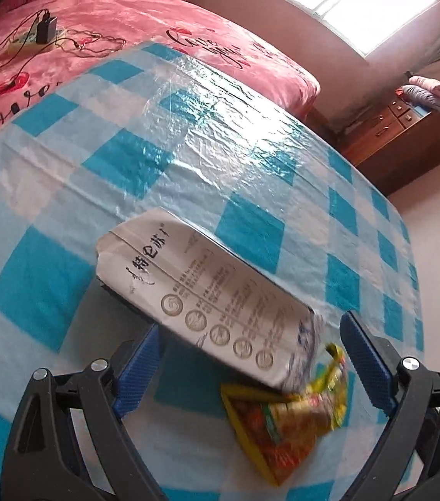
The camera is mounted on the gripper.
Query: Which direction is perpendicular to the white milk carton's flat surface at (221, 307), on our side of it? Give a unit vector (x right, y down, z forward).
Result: [0.36, -0.36, -0.86]
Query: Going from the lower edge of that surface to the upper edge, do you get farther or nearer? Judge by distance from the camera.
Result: farther
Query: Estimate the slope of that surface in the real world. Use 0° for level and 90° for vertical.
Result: 5 deg
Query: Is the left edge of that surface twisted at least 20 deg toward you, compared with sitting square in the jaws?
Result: yes
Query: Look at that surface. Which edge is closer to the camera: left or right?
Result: the left edge
